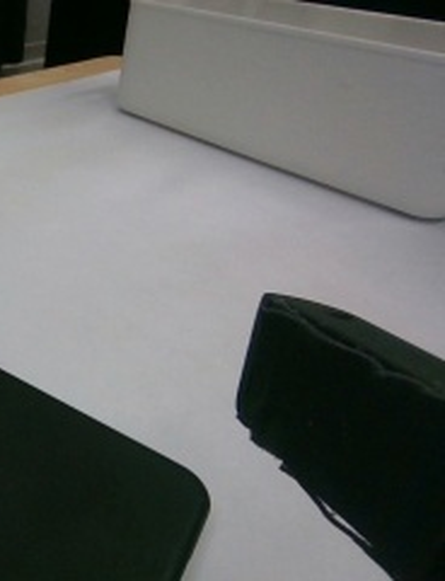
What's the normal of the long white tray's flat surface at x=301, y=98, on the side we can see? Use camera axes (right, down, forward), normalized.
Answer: (-0.50, 0.40, -0.77)
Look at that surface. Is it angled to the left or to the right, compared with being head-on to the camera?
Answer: To the left
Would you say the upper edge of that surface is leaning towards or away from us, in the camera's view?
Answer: Towards us
